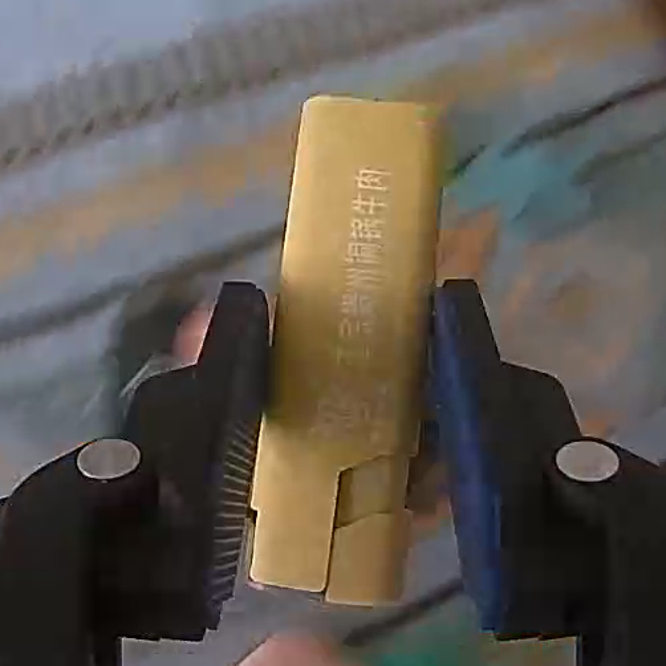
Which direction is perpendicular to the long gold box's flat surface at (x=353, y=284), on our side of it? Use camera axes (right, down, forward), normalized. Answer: x=-0.02, y=-0.15, z=-0.99
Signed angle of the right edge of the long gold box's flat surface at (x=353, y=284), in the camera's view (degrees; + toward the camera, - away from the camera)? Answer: 0
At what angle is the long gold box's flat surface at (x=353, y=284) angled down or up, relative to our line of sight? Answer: 12° up.
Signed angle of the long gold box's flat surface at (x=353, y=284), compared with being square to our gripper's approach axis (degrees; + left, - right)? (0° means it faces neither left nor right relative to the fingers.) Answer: 2
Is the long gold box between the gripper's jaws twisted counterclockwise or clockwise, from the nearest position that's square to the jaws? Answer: Clockwise.
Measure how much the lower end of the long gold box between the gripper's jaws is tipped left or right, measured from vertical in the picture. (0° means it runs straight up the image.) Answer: 7° left.
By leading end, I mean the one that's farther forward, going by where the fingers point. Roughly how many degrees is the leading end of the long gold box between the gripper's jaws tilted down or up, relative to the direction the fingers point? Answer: 52° up.
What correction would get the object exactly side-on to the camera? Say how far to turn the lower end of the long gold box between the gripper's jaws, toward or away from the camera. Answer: Turn it 5° away from the camera.
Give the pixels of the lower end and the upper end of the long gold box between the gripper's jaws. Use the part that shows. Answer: (x=318, y=604) and (x=380, y=97)
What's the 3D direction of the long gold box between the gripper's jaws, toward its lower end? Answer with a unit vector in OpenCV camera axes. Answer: x=-0.12, y=0.99, z=-0.11
